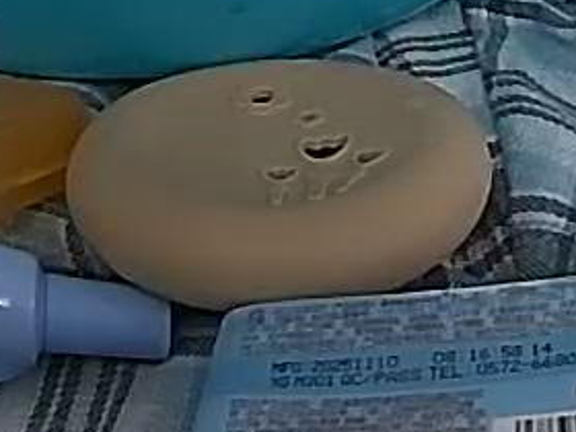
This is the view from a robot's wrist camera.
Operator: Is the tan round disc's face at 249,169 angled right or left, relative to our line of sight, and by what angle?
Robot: 6° left
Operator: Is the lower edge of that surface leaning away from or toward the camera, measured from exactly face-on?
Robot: toward
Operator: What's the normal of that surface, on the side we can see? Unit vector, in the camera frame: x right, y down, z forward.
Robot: [-0.06, -0.80, -0.60]
